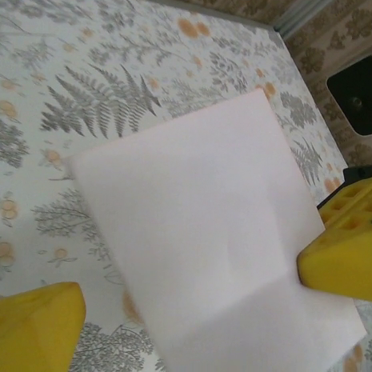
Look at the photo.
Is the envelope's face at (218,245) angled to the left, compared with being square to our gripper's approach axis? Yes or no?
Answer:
no
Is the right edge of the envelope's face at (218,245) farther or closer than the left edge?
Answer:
farther
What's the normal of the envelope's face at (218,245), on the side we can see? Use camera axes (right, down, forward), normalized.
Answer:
[0.27, -0.08, -0.96]
